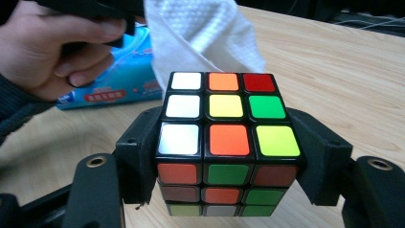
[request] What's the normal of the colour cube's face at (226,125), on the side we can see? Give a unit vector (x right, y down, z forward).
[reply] x=0.03, y=-0.66, z=-0.75
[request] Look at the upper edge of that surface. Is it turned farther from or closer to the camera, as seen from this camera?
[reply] farther
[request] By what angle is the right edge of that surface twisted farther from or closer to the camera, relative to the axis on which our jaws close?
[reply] 1° farther
